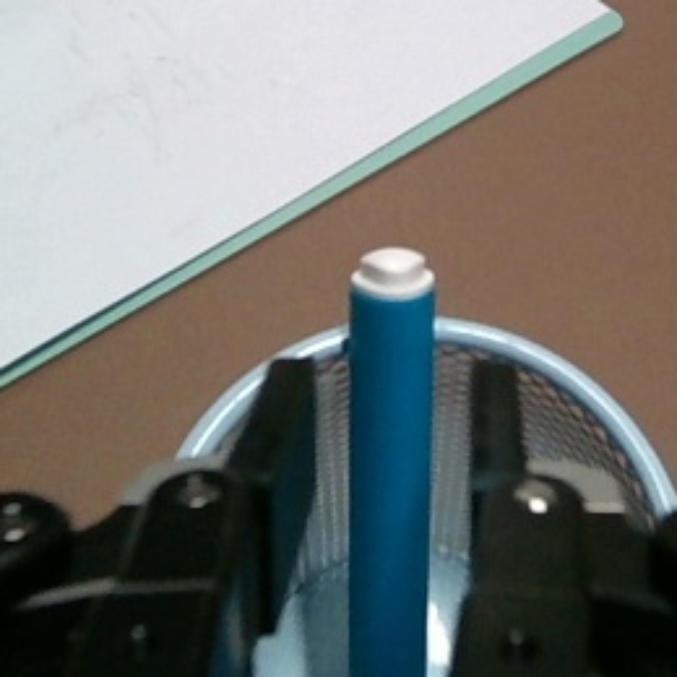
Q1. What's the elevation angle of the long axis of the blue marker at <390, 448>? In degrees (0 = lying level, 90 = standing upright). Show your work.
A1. Ends: upper <392, 248>; lower <387, 676>
Axis, lower to upper (right, down, forward): (-0.01, -0.95, -0.32)
Up: (0.00, -0.56, -0.83)
Result: 53 degrees

